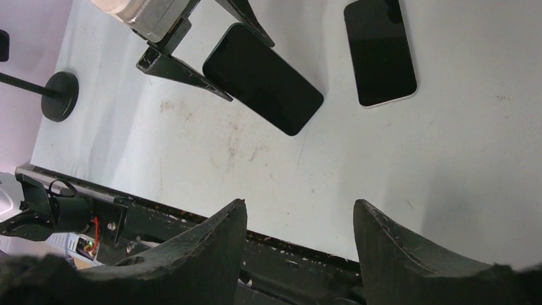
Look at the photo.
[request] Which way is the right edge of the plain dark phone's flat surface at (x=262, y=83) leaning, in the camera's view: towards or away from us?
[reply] away from us
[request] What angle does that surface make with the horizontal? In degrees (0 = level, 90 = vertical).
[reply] 59°
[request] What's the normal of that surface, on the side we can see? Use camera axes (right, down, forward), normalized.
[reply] x=0.28, y=0.43, z=-0.86
